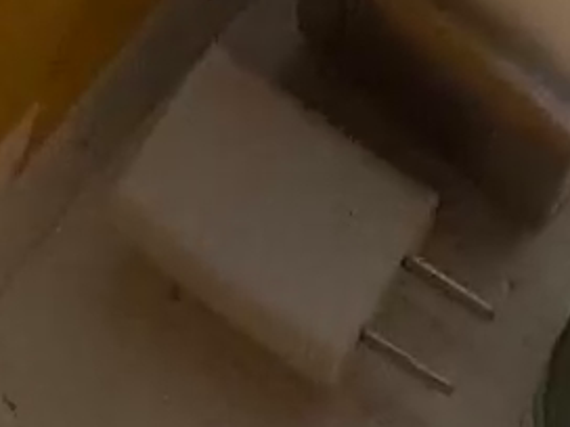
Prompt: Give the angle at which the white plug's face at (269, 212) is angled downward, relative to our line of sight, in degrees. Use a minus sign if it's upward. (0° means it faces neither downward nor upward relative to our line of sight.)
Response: -13

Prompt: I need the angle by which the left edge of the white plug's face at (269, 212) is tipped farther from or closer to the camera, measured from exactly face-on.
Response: 3° farther

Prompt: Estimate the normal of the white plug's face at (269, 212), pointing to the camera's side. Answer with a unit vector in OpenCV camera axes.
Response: x=-0.04, y=-0.22, z=-0.98

